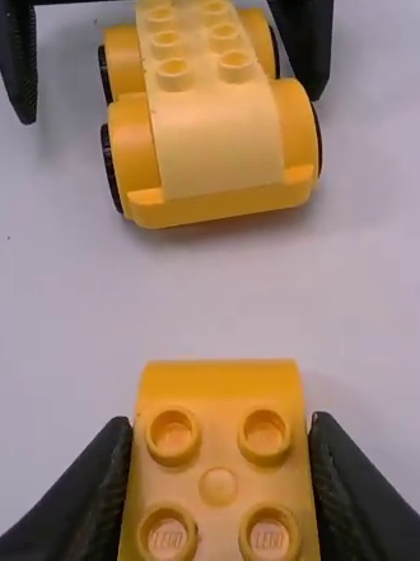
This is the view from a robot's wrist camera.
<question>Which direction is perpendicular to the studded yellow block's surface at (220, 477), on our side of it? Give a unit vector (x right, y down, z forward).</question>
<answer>[-0.06, -0.61, -0.79]</answer>
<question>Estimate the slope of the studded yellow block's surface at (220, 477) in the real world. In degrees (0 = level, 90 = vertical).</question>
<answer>0 degrees</answer>
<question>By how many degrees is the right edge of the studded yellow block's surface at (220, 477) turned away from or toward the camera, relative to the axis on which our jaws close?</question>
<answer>2 degrees toward</answer>
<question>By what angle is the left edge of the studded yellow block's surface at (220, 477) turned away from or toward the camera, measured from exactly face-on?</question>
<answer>3 degrees away</answer>
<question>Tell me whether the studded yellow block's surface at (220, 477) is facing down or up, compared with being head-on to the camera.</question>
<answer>up</answer>
